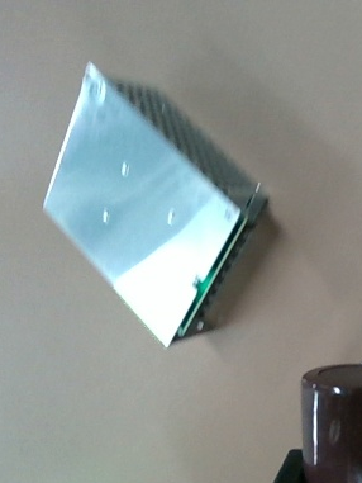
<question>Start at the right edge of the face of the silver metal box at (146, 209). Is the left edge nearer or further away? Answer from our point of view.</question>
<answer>further away</answer>
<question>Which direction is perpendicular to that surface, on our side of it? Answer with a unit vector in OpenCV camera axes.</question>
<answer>[-0.72, 0.10, -0.69]</answer>
